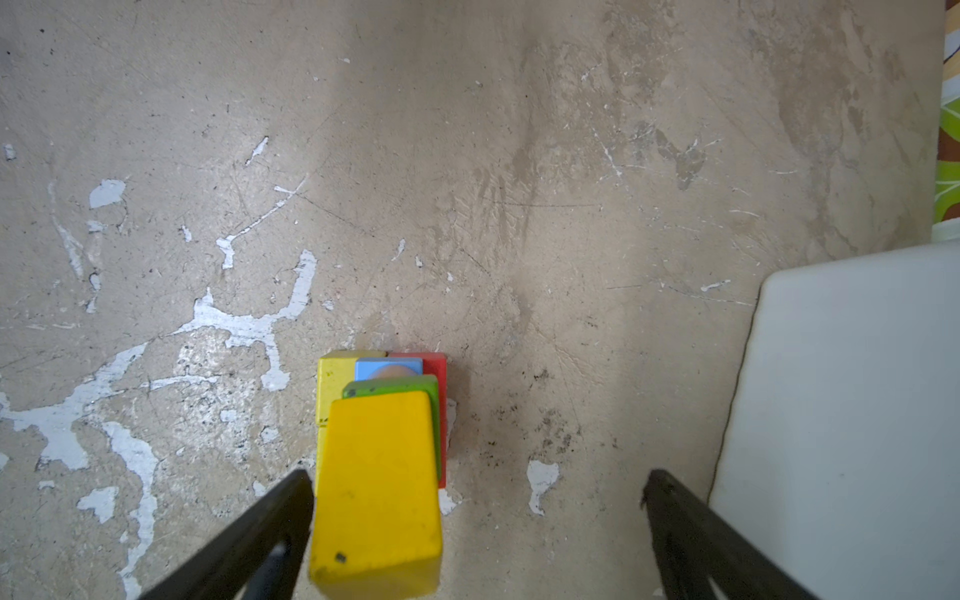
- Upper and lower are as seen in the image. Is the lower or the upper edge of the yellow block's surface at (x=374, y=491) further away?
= upper
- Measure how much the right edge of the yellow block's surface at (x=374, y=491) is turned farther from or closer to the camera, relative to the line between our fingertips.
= farther by 8 degrees
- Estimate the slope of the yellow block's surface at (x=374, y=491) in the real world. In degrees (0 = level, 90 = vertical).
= 44 degrees
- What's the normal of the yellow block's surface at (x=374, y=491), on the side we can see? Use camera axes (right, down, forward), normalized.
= x=0.14, y=-0.72, z=-0.68
